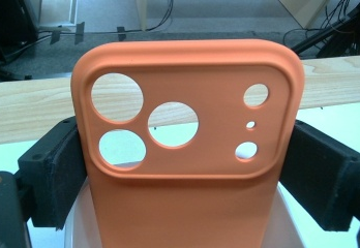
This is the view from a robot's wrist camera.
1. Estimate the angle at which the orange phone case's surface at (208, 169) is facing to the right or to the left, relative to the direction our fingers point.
1 degree to the left.
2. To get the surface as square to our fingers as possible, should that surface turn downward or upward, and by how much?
Turn it 7 degrees upward.
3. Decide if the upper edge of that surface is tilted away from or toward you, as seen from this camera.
Toward me.
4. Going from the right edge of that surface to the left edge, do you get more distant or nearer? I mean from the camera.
Nearer.
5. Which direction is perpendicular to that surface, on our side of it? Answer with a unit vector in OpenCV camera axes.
[0.08, 0.41, -0.91]
